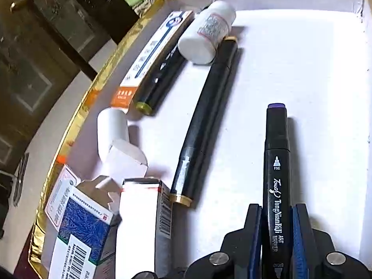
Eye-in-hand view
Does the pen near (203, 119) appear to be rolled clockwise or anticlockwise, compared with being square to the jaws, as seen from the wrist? Clockwise
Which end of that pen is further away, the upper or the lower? Upper
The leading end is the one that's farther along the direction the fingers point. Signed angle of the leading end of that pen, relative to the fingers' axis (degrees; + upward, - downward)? 51
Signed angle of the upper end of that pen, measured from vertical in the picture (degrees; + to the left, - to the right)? -18
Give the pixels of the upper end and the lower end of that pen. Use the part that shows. (233, 37) and (180, 204)
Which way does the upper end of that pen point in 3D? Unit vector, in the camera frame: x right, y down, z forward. (0.28, -0.89, 0.37)
